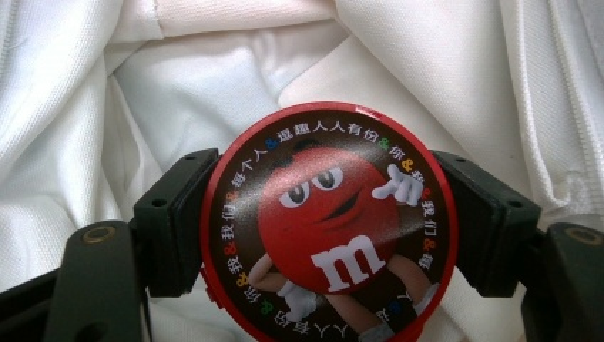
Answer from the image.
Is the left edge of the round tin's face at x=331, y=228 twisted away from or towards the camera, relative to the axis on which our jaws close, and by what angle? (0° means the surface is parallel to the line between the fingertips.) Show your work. Normal (right, down, forward): x=-0.02, y=-0.13, z=-0.99
Line between the fingertips: x=1.00, y=0.01, z=0.00
Result: away by 1°
